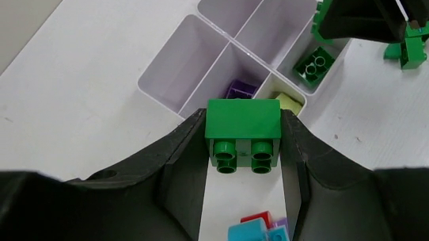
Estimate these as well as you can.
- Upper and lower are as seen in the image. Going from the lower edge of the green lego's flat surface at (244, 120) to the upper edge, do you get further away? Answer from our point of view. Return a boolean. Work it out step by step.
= Normal (right, down, forward): [-0.11, -0.46, -0.88]
Result: True
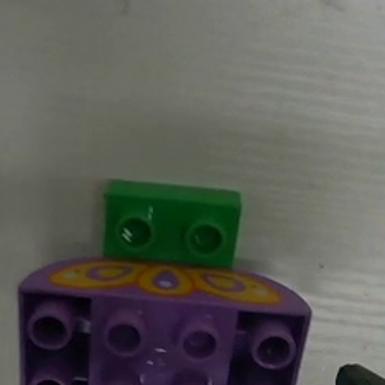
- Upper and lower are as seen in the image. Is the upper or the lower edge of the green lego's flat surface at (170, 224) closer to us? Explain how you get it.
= Normal (right, down, forward): [0.00, 0.24, -0.97]
Result: Upper.
